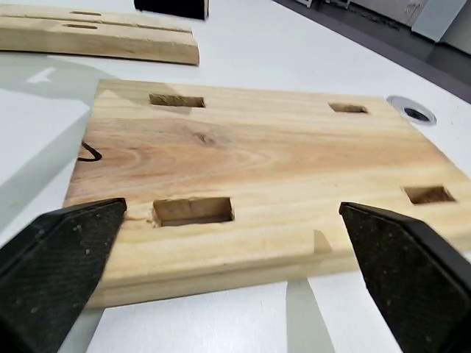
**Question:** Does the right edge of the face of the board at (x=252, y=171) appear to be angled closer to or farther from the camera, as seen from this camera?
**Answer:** farther

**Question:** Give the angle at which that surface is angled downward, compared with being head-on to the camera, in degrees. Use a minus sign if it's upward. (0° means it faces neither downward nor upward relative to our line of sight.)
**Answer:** -43

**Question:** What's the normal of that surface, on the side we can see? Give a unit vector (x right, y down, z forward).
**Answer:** (0.15, -0.66, -0.74)

